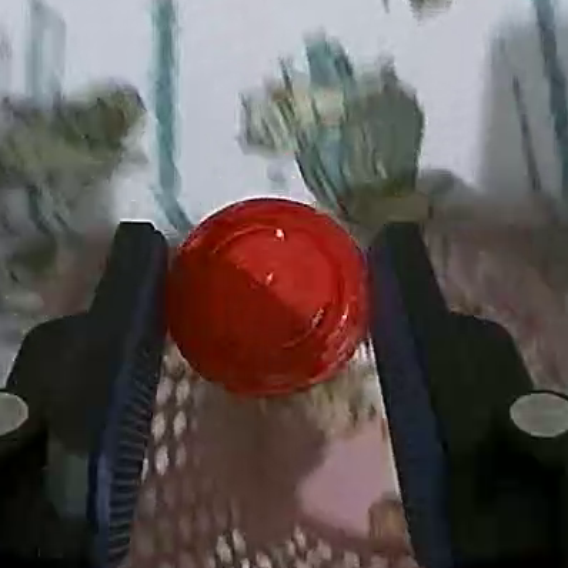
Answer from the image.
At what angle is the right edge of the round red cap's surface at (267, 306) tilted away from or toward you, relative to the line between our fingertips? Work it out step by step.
Normal (right, down, forward): [-0.10, -0.02, -0.99]
Line between the fingertips: [1.00, 0.00, 0.02]
Result: 7 degrees toward
